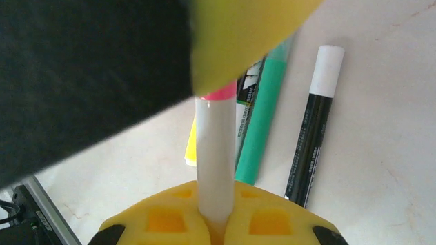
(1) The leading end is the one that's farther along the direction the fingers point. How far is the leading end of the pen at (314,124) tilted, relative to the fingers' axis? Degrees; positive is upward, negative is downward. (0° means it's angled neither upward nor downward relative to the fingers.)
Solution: 67
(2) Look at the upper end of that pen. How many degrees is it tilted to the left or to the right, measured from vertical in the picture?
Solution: right by 13 degrees
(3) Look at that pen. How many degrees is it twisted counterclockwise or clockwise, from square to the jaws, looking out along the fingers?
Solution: CW by 13 degrees
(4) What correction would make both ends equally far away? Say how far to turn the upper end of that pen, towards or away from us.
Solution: turn it away from us by 5 degrees
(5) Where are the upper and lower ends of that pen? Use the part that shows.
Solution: (332,45) and (294,204)
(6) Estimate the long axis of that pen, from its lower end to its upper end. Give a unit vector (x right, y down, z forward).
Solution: x=0.21, y=-0.97, z=-0.15
